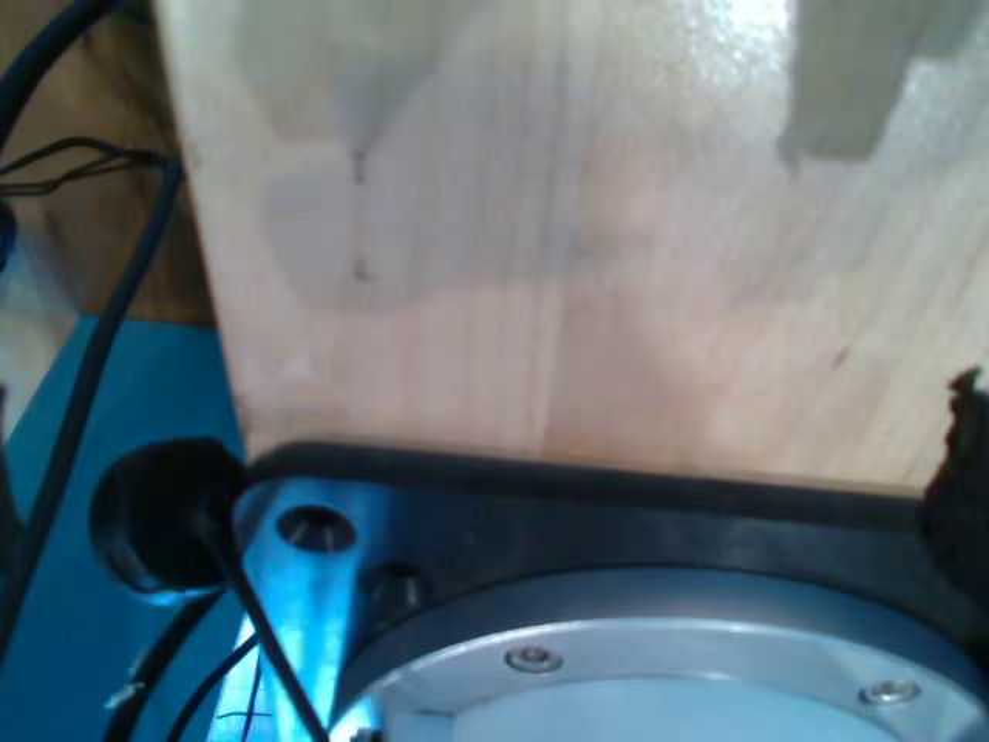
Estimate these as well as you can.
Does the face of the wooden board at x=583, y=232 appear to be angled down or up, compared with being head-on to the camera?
Down.
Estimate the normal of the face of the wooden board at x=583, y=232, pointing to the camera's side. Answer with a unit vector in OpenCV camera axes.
[-0.06, 0.70, -0.72]
